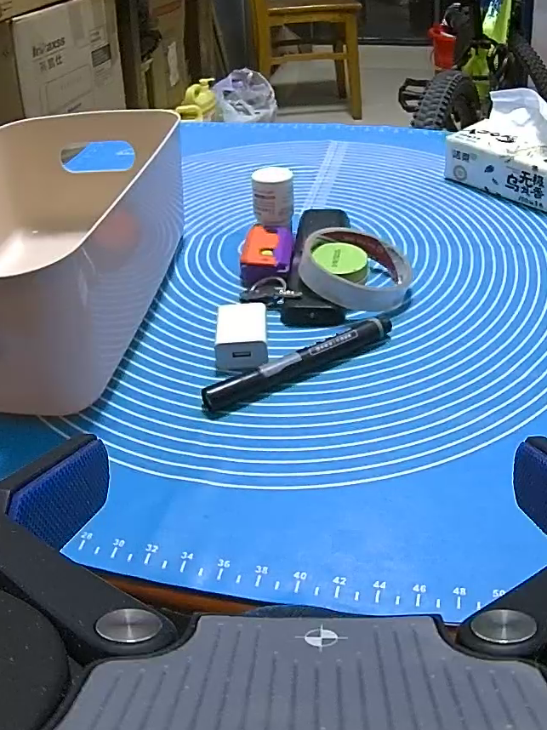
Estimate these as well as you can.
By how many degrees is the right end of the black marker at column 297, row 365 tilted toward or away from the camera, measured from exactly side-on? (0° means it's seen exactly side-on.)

23 degrees away from the camera

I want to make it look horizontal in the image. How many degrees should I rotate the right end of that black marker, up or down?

turn it 23 degrees down

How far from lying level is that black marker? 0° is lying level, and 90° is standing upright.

1 degree

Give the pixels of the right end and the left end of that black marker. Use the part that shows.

column 391, row 324 and column 203, row 406

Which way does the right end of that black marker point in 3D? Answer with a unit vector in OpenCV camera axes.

[0.86, -0.37, 0.35]

